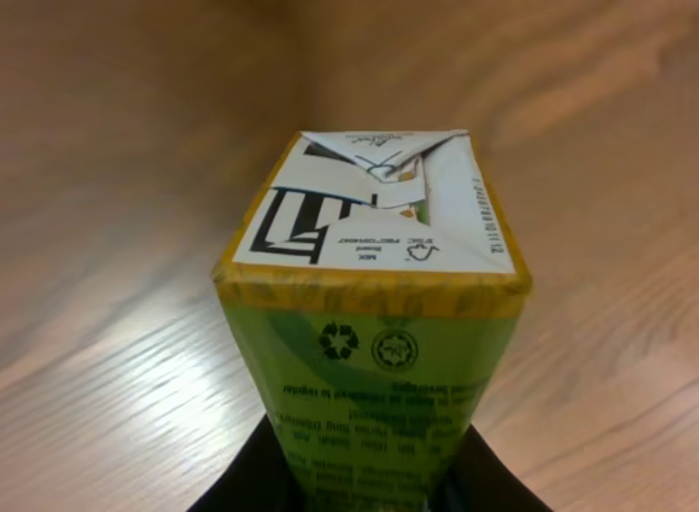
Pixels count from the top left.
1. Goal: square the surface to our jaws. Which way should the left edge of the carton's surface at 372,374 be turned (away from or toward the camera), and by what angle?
turn it 6 deg toward the camera
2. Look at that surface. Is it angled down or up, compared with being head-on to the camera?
down
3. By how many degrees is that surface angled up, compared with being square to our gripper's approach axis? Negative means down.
-3
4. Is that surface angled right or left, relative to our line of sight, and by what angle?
5 deg left
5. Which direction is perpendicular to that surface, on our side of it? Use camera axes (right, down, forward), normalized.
(-0.11, 0.47, -0.88)
